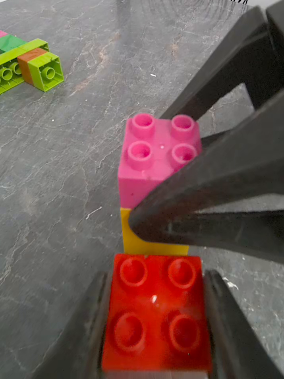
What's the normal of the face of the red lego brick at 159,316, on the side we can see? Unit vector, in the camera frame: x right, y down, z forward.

x=-0.01, y=-0.50, z=-0.87

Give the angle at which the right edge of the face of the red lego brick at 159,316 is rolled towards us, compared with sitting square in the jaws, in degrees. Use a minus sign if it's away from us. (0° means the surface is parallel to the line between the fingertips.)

-2

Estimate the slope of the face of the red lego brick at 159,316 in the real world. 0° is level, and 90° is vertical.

7°.

